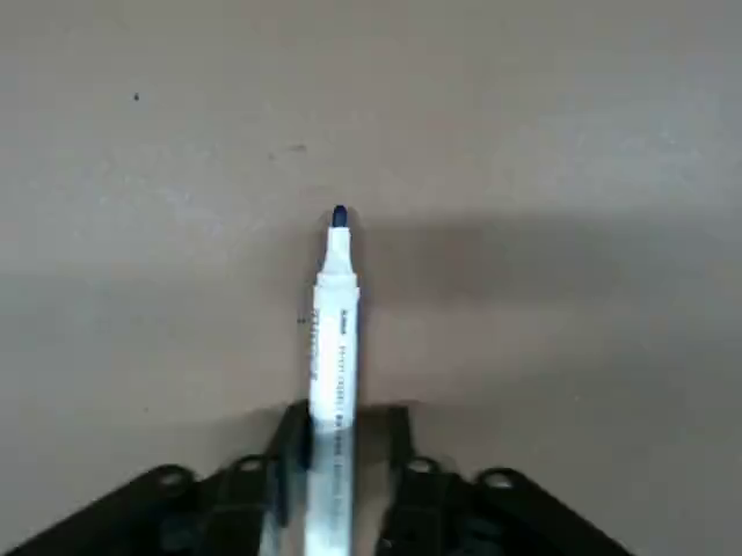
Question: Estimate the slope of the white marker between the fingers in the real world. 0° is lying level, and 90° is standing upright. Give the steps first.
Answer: Ends: upper (339,206); lower (329,555)
Axis, lower to upper (right, down, forward): (0.04, -1.00, -0.05)
Up: (0.01, 0.08, -1.00)
Result: 2°

